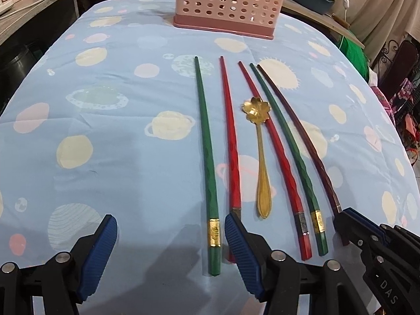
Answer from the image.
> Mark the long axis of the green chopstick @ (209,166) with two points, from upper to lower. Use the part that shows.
(195,56) and (215,276)
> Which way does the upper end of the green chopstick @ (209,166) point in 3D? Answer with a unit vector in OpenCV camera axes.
[-0.09, -0.86, 0.50]
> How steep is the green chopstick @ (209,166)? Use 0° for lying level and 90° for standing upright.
1 degree.
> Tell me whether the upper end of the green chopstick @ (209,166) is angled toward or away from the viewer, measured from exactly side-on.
Away from the viewer.
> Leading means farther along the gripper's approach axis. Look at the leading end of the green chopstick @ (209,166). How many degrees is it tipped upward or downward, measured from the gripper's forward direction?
45 degrees upward.
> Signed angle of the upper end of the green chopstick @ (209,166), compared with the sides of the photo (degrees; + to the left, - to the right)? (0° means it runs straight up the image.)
5
